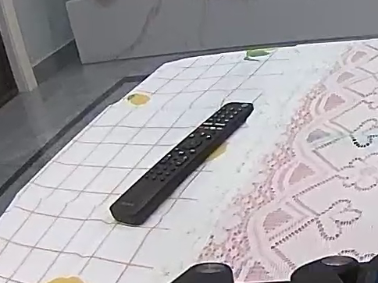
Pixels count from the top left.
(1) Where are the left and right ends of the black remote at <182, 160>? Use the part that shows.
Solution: <118, 223> and <249, 100>
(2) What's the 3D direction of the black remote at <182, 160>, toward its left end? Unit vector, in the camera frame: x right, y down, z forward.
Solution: [-0.61, 0.50, -0.62]
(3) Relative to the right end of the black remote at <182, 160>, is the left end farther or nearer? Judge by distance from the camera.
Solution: Nearer.
